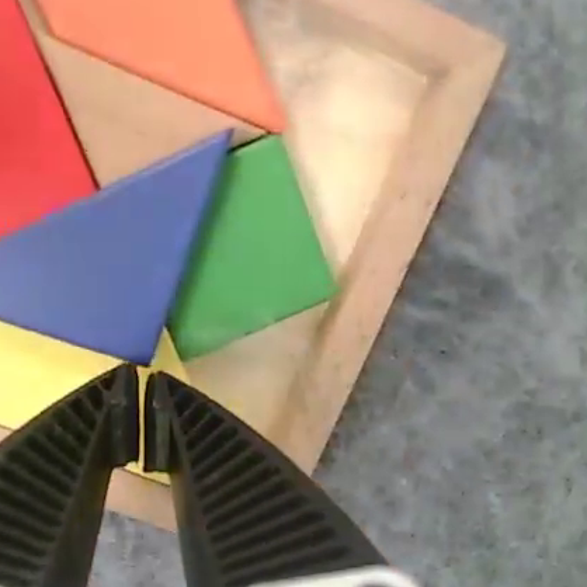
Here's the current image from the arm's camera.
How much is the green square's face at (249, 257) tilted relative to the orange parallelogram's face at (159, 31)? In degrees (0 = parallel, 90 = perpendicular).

1°

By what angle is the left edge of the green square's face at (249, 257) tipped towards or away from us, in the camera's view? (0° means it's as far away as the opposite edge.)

10° towards

